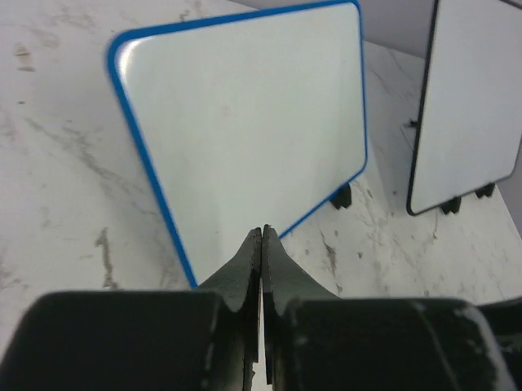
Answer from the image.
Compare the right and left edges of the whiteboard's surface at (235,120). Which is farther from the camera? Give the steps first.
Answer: Normal (right, down, forward): [0.69, 0.21, -0.70]
Result: The right edge.
